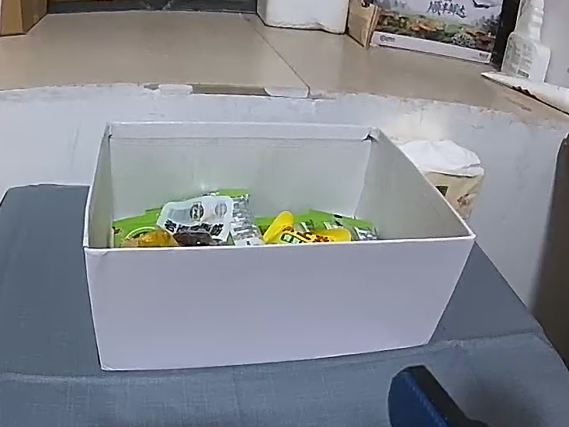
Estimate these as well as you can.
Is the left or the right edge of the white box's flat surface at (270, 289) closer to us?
the left edge
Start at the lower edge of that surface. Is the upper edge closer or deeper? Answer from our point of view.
closer
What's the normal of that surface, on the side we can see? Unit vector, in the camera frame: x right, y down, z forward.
x=0.24, y=0.56, z=-0.79
